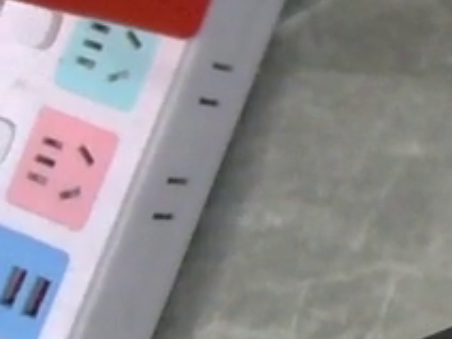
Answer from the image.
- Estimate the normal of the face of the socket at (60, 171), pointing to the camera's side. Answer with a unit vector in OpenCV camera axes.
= (-0.70, -0.09, -0.70)
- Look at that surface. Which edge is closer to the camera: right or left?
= Right
